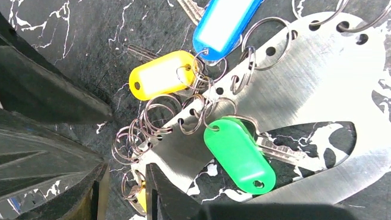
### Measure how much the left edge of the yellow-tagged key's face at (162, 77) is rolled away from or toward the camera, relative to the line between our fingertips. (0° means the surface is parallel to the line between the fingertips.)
39 degrees away from the camera

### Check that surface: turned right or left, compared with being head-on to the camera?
Left

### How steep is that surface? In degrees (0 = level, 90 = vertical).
4 degrees

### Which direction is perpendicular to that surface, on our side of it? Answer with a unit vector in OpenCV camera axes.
(-0.43, 0.11, -0.89)

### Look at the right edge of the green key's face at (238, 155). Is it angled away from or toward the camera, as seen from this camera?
Toward the camera

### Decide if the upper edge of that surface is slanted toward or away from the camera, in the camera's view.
Toward the camera

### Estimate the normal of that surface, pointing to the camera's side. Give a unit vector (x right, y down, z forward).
(-0.35, 0.27, -0.90)

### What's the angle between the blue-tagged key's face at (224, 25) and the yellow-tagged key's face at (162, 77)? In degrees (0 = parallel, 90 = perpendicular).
3 degrees

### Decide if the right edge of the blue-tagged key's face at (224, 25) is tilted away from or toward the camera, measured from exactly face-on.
Toward the camera

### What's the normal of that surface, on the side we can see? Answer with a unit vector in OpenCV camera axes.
(-0.39, 0.13, -0.91)

